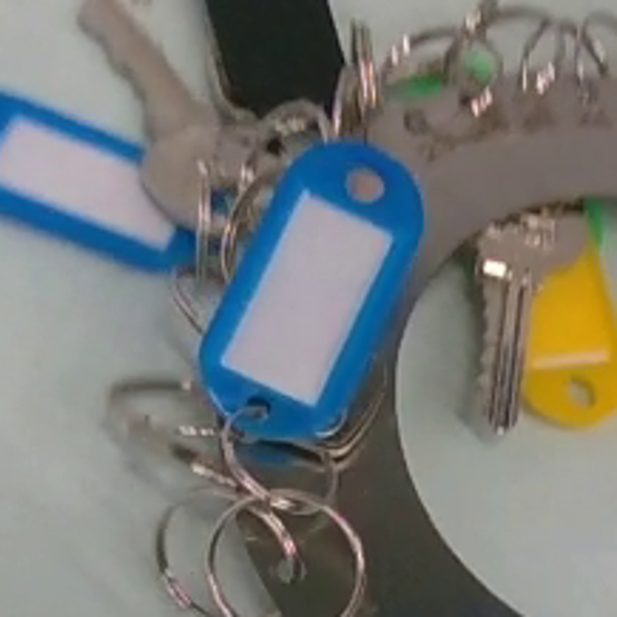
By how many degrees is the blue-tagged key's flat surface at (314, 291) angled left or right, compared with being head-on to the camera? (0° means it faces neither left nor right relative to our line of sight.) 4° right
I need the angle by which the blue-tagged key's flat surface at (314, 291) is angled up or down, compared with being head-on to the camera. 29° up
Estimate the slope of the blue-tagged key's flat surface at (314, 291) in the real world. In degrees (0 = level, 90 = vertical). 3°
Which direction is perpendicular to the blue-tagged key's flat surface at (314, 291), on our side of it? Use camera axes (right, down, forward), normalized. (0.05, -0.48, -0.88)
